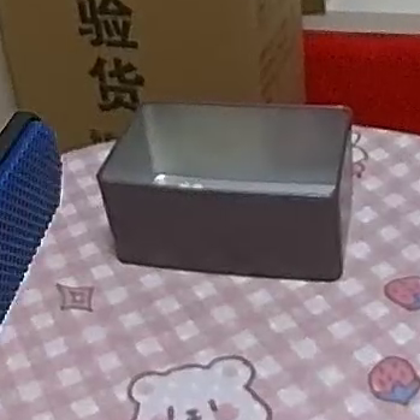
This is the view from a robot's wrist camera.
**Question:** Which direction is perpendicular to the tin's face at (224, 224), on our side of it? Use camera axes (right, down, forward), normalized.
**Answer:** (-0.23, 0.62, -0.75)

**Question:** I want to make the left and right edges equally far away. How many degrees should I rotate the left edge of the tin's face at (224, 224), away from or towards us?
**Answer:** Turn it towards us by 16°.

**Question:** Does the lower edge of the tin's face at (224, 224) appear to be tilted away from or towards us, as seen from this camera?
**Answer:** Away.

